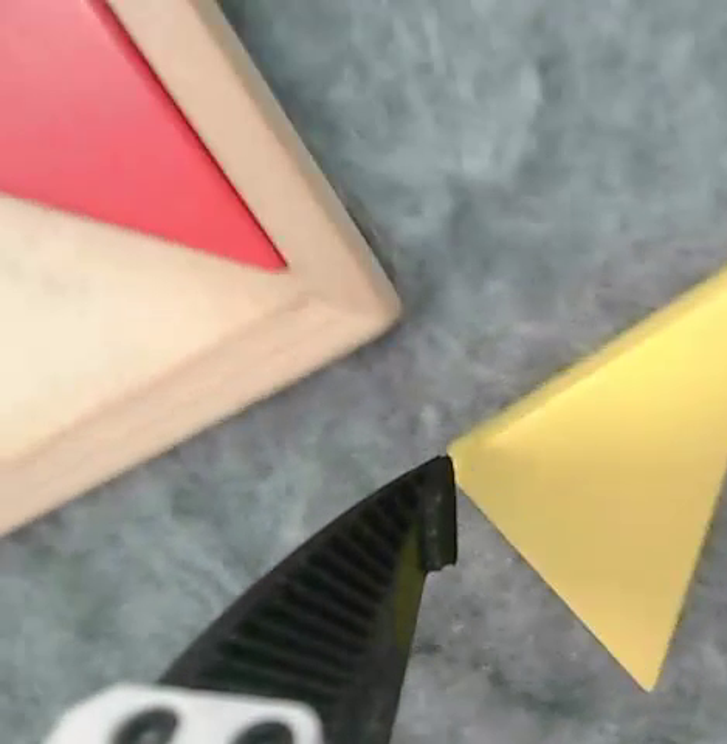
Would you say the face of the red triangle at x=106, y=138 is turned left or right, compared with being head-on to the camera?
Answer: left
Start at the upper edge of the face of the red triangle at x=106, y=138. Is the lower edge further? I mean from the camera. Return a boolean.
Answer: true
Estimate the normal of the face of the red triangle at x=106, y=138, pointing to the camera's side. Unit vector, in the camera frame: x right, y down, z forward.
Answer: x=-0.20, y=0.42, z=-0.89
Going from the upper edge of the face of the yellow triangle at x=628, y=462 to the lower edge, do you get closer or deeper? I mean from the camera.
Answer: deeper
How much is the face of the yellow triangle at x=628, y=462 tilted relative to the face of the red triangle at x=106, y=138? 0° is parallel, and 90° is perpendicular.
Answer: 1 degree
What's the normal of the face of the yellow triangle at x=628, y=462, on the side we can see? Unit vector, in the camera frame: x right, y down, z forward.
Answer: x=-0.20, y=0.43, z=-0.88
